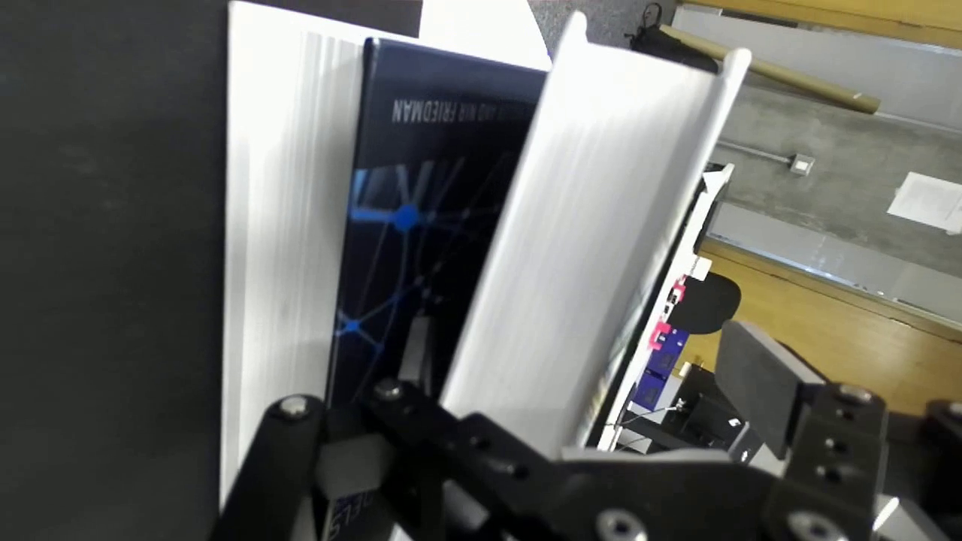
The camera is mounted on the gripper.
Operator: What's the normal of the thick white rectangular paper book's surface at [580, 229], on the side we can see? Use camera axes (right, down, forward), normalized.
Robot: [-0.06, 0.28, -0.96]
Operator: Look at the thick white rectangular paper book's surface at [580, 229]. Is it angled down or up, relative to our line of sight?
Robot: down
